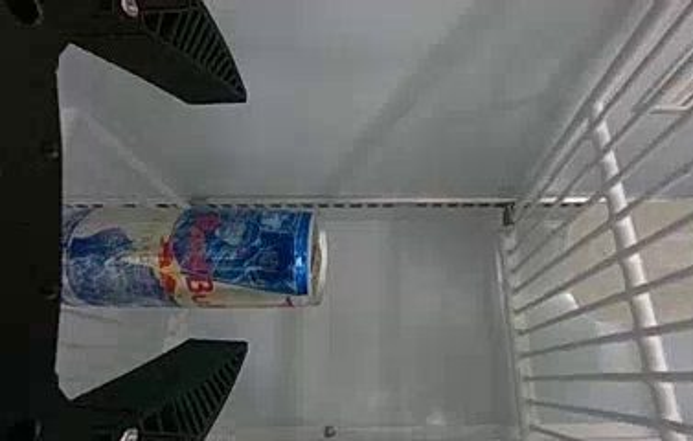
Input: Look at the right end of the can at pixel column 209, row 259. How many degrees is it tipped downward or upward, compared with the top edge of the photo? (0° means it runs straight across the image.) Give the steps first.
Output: Ends: right column 326, row 260; left column 59, row 259
Result: 0 degrees
